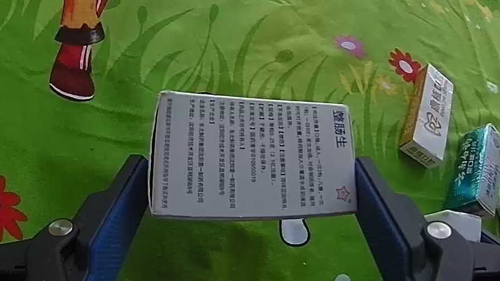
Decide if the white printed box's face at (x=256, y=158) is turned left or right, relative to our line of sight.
Right
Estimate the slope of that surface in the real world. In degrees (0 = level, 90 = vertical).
7°
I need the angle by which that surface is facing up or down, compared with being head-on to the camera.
12° up
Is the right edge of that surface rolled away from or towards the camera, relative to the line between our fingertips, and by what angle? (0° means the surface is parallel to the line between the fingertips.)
12° away
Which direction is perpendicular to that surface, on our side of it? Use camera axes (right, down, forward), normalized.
(0.24, -0.24, -0.94)
